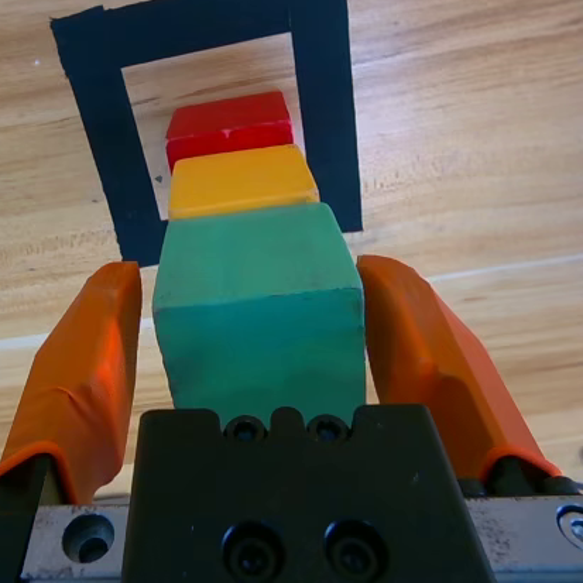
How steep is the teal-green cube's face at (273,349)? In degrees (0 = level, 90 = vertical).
3°.
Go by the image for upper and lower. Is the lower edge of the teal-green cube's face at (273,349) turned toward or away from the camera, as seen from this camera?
Away.
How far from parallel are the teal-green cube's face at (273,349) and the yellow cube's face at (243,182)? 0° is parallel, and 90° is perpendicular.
83°.
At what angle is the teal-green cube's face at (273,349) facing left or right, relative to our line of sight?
7° right.
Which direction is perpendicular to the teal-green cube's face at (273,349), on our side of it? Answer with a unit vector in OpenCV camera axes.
x=0.13, y=0.50, z=-0.86
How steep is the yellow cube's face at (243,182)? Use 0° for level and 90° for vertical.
85°.
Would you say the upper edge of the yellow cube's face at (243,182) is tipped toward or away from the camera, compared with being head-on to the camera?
Away.
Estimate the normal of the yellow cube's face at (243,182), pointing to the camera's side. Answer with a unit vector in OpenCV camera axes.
x=-0.05, y=-0.79, z=-0.61
